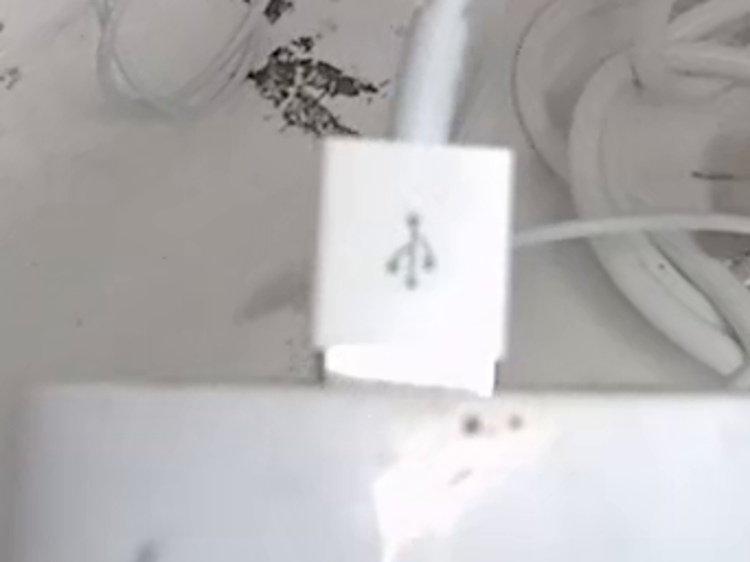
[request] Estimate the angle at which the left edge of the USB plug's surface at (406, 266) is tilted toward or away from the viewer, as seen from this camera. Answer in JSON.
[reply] {"direction": "toward", "degrees": 4}
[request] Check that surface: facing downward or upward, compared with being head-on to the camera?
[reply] Up.
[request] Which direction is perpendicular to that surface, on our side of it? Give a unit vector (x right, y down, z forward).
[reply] [0.04, -0.13, -0.99]
